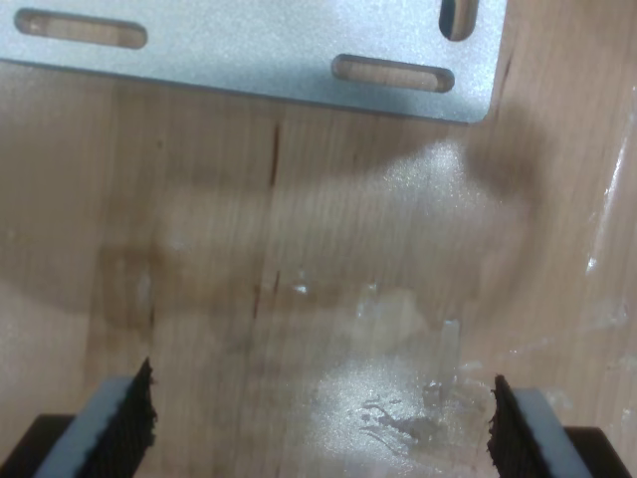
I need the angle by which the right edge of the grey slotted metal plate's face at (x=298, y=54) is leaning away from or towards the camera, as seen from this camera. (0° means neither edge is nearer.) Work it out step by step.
Normal (right, down, forward): [0.04, 0.20, -0.98]
Result: Away from the camera by 1°.
